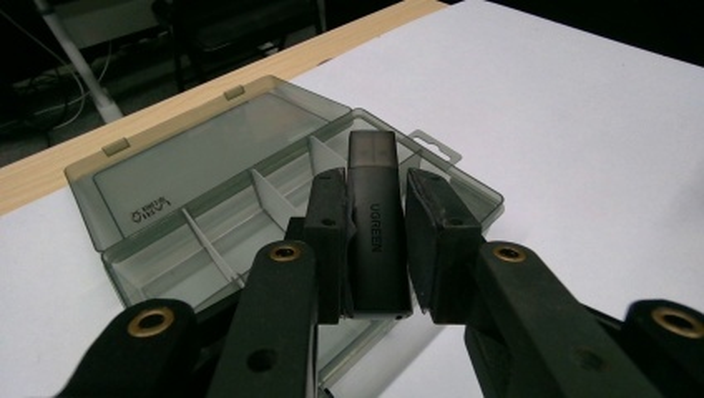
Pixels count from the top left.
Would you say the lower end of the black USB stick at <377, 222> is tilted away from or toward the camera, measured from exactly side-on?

toward

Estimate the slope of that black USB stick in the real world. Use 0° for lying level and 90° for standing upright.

11°

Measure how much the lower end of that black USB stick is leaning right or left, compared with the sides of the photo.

right by 4°

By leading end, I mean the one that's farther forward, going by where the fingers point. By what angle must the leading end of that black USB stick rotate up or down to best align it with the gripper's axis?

turn it down by 43°

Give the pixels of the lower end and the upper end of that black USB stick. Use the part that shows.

<383, 318> and <371, 130>

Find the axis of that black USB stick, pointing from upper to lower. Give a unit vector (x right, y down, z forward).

(0.02, 0.87, -0.49)

